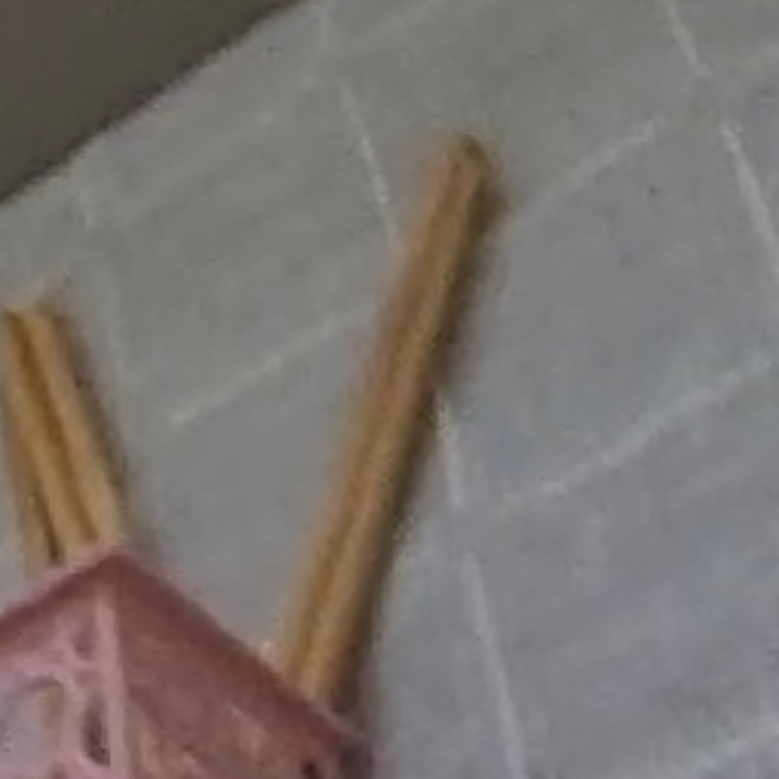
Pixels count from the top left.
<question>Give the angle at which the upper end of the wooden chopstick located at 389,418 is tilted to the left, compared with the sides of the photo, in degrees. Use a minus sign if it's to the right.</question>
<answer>-17</answer>
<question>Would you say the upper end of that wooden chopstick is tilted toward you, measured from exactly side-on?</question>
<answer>nope</answer>
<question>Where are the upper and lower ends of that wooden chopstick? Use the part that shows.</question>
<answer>472,139 and 306,698</answer>
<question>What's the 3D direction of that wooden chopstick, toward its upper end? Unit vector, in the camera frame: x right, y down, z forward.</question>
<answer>[0.25, -0.82, 0.51]</answer>
